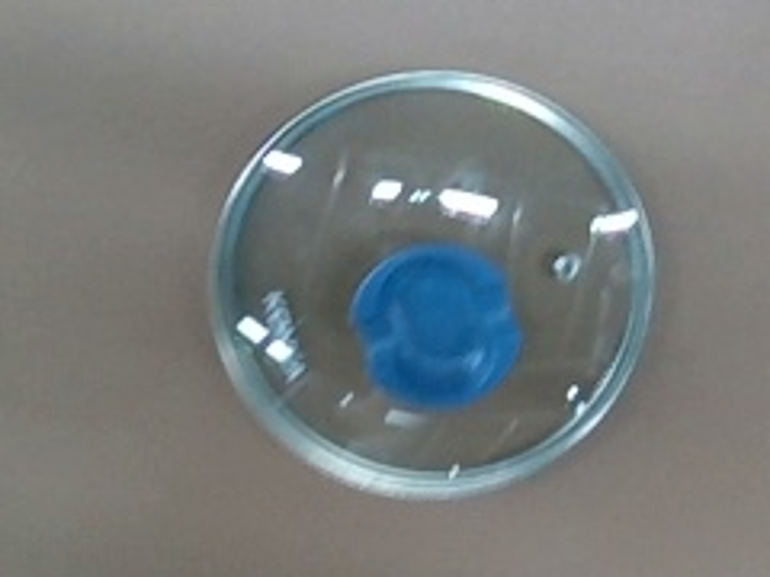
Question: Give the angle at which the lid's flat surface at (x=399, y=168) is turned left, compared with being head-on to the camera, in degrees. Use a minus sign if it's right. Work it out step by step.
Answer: Normal (right, down, forward): (-0.03, 0.30, -0.95)
Result: 1

